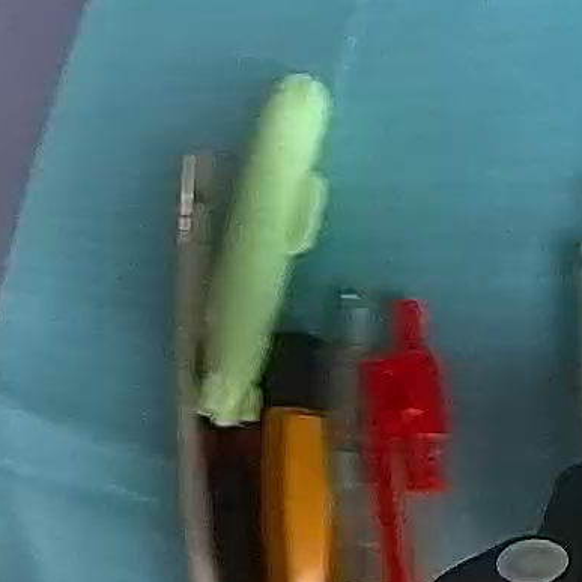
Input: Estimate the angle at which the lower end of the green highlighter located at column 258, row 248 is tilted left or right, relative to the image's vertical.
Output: Left by 15°.
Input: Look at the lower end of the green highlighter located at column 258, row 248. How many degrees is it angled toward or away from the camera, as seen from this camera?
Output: Toward by 16°.
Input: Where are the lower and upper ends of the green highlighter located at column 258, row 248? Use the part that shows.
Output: column 217, row 423 and column 311, row 76
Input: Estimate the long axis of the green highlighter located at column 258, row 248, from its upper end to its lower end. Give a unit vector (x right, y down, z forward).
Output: x=-0.26, y=0.94, z=-0.23
